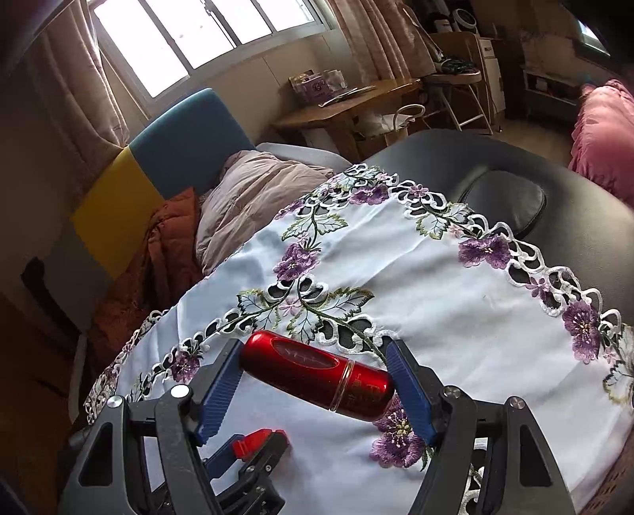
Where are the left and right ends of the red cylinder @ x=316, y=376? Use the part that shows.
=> x=244, y=344 and x=390, y=401
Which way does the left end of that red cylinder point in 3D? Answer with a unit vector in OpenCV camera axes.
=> x=-0.92, y=-0.29, z=0.25
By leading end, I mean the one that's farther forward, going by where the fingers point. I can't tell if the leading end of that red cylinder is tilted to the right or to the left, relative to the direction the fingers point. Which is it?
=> To the left.
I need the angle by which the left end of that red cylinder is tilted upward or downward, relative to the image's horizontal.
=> 21 degrees upward.
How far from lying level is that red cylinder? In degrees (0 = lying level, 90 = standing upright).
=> 23 degrees.
